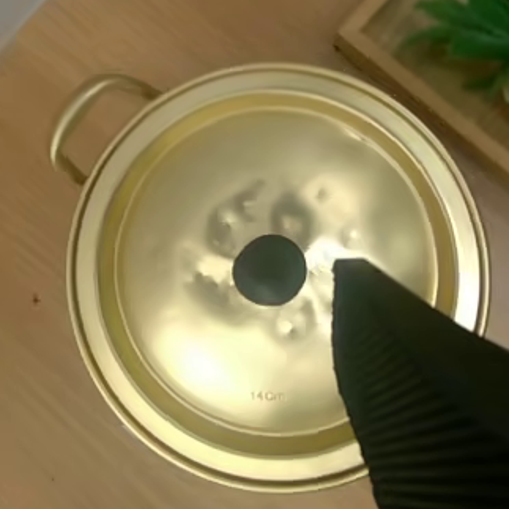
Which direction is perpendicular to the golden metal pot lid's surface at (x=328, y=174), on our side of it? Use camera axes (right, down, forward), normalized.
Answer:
x=-0.07, y=0.06, z=-1.00
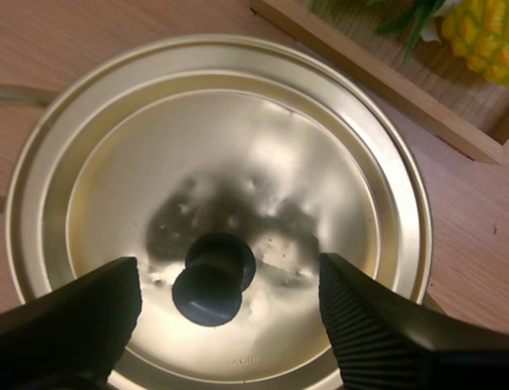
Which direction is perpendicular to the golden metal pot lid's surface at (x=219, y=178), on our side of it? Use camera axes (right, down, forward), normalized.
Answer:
x=-0.05, y=0.24, z=-0.97
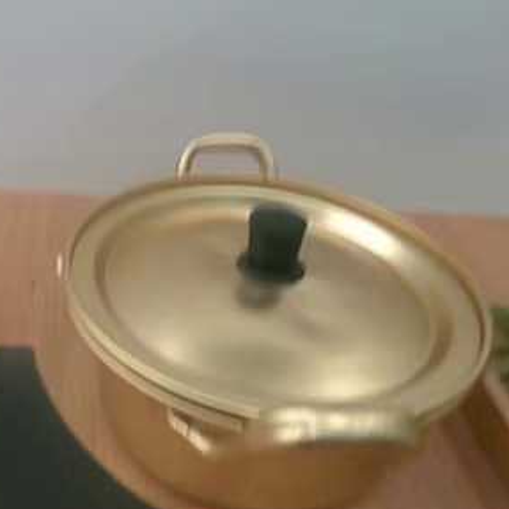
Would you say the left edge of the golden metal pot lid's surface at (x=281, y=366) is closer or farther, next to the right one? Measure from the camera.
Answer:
closer
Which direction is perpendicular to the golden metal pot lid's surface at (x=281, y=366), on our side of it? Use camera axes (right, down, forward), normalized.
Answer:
x=0.16, y=-0.85, z=-0.51
